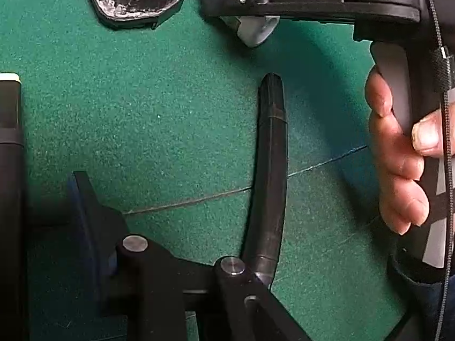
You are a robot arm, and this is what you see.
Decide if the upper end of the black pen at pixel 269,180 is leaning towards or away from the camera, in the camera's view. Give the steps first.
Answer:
Ends: upper 269,73; lower 253,285
Axis, lower to upper (right, down, forward): [0.10, -0.85, 0.52]
Result: away from the camera
